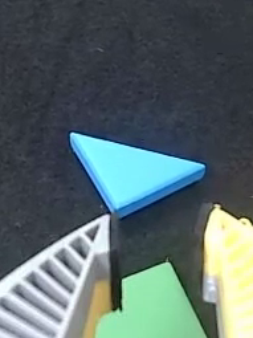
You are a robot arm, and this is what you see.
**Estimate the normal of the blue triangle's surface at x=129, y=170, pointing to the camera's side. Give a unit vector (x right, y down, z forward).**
[0.00, -0.56, -0.83]

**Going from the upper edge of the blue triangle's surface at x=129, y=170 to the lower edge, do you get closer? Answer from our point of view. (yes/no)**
Yes

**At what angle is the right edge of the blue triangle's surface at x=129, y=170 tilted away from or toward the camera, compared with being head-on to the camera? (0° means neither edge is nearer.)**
0°

